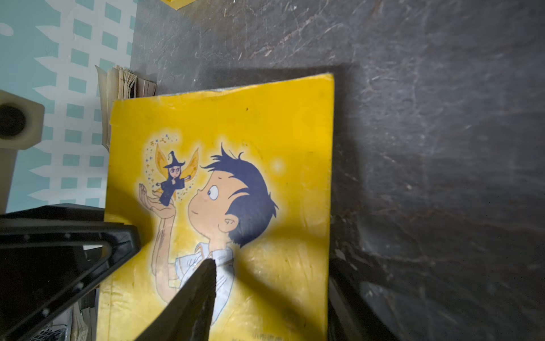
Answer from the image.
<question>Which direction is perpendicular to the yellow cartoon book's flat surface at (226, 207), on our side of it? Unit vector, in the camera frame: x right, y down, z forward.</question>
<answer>x=-0.35, y=-0.03, z=-0.94</answer>
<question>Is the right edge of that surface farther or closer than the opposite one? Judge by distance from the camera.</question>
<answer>Closer</answer>
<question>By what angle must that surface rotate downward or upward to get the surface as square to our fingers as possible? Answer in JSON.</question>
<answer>{"turn": "down", "degrees": 31}</answer>
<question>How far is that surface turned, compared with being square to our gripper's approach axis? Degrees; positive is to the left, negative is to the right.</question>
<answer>25</answer>
